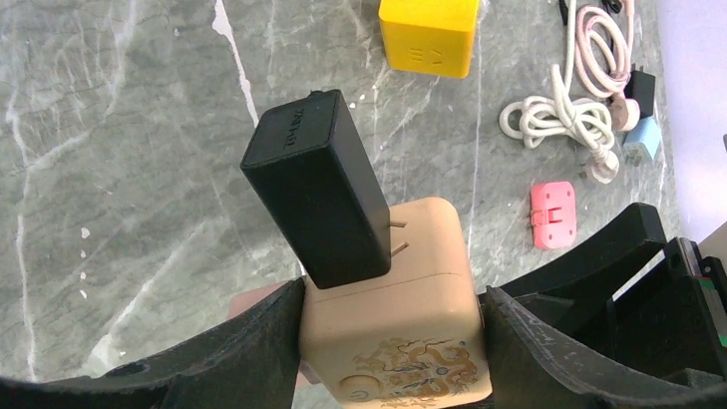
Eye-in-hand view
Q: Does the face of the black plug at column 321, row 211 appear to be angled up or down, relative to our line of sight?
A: Down.
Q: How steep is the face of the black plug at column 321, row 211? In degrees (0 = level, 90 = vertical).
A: 44°.
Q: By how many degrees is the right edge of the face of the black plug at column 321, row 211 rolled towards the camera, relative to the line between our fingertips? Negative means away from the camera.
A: -6
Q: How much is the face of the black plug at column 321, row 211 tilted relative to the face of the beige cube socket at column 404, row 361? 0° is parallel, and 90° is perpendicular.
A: 3°.
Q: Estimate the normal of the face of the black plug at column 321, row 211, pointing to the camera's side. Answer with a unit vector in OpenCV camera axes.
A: [-0.01, 0.49, -0.87]
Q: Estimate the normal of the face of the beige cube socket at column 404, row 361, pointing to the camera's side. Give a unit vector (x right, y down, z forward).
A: [-0.04, 0.52, -0.85]
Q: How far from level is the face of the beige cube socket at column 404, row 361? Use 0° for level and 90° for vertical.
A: 47°.
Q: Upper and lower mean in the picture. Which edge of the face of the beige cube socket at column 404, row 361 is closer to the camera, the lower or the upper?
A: The upper edge.
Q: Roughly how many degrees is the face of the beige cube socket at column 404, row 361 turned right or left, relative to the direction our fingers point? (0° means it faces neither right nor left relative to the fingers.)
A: 4° right.
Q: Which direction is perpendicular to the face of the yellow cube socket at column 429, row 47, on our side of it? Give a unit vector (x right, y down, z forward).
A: [-0.21, 0.96, -0.18]
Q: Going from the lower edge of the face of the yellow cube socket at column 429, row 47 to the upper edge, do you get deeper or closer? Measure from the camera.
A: Closer.
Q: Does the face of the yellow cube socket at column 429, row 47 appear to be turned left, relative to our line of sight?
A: Yes.
